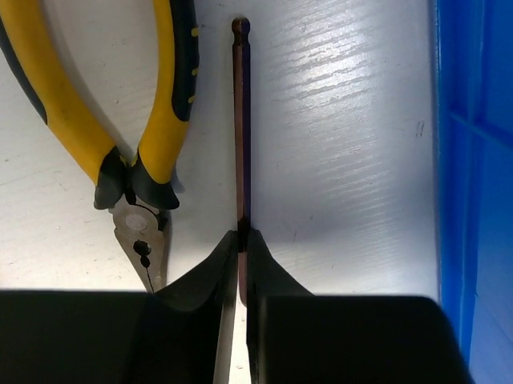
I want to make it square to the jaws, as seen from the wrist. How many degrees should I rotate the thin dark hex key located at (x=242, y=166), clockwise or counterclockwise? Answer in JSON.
{"turn": "counterclockwise", "degrees": 1}

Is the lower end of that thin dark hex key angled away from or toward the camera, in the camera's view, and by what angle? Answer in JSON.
{"direction": "away", "degrees": 33}

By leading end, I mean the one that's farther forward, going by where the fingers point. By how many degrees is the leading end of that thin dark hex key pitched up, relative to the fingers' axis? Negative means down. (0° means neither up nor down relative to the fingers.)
72

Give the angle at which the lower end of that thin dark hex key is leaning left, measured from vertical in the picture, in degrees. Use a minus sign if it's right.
0

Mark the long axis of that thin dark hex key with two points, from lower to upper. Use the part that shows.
(x=243, y=304) and (x=242, y=17)

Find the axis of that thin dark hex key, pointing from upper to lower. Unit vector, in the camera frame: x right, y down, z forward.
[-0.02, 0.85, 0.53]

